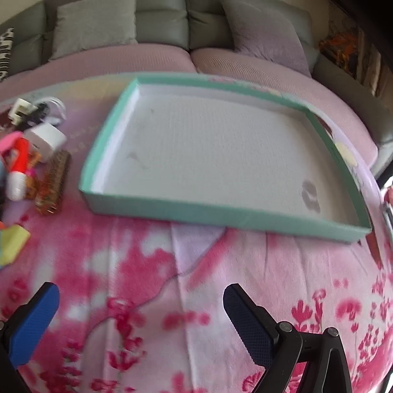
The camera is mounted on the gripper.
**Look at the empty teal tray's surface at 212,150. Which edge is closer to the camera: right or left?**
Left.

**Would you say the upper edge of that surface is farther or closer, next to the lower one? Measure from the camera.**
Farther.

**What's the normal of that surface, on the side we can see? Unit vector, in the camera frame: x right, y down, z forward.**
x=0.14, y=-0.58, z=-0.80

